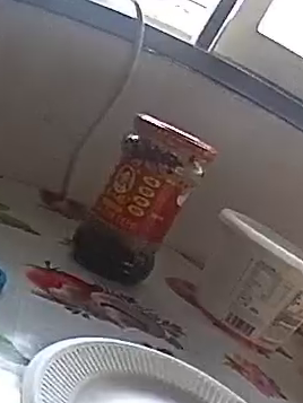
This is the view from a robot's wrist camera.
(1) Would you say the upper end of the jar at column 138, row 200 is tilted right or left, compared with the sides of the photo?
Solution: right
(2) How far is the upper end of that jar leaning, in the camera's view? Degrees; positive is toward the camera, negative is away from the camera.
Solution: 9
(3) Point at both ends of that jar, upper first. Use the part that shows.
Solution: column 176, row 127 and column 101, row 276
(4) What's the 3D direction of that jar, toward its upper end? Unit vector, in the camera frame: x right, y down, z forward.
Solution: x=0.44, y=-0.89, z=-0.15
